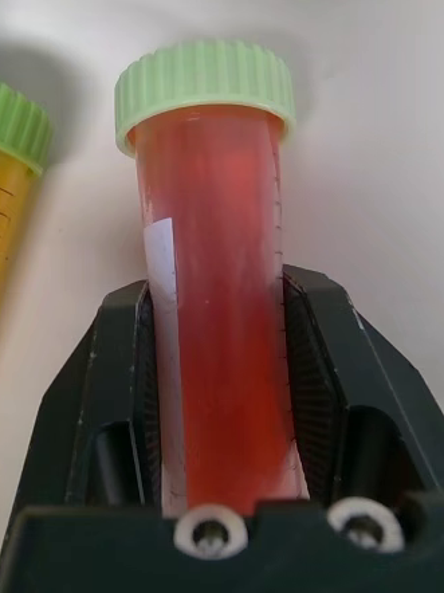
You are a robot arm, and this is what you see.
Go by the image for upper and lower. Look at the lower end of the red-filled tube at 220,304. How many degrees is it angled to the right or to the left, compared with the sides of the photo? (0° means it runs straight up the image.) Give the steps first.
Ends: lower 240,513; upper 200,105
Result: 6 deg right
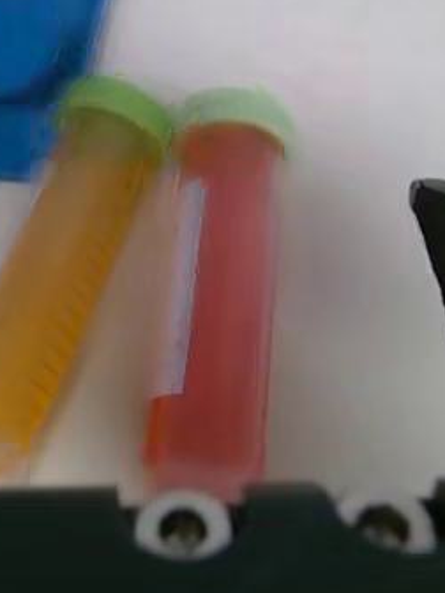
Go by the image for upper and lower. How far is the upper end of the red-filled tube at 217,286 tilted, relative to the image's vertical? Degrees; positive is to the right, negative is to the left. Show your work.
Ends: upper 229,90; lower 204,496
Result: 4
